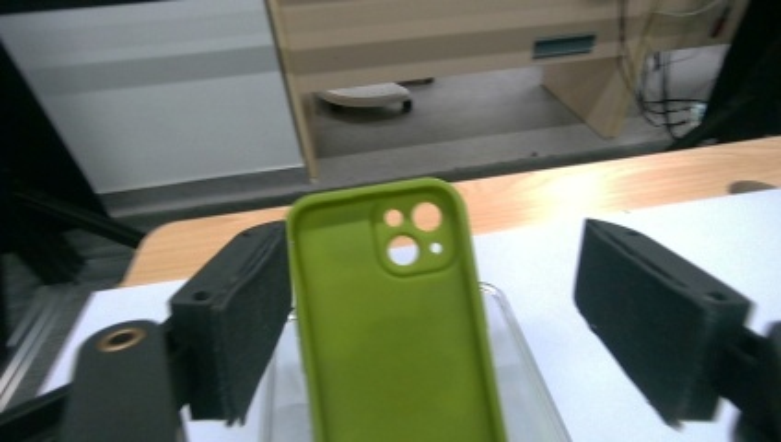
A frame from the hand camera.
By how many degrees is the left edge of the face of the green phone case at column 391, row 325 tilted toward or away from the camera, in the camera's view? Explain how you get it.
Normal (right, down, forward): [0.05, -0.12, -0.99]
Result: 3 degrees toward the camera
